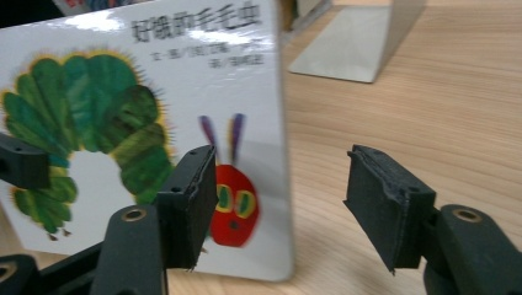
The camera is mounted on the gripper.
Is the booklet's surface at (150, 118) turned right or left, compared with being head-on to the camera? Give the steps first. Normal (right, down, forward): (-0.30, 0.26, -0.92)
Result: left
